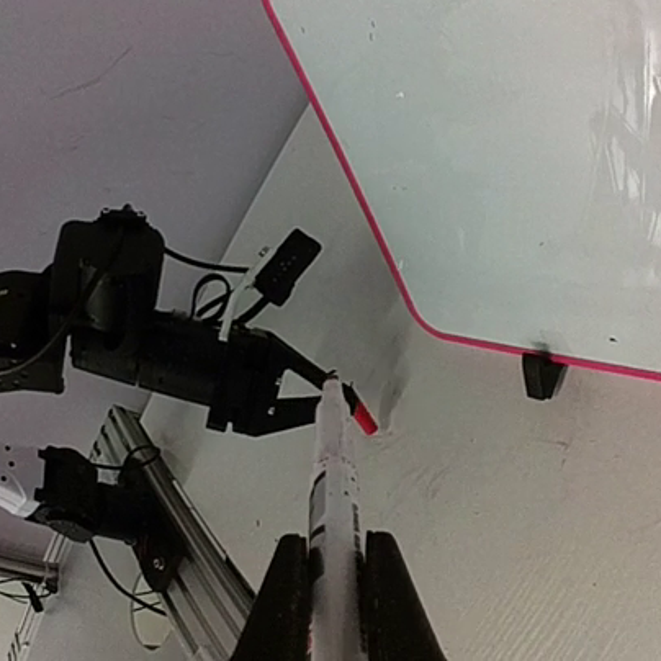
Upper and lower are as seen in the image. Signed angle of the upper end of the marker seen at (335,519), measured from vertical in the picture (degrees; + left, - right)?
-1
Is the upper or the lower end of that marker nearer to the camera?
the lower end
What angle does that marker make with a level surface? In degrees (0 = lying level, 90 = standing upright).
23 degrees
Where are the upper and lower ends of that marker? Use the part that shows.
(336,378) and (334,660)
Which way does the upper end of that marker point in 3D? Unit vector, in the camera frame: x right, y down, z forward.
[0.02, -0.48, 0.88]
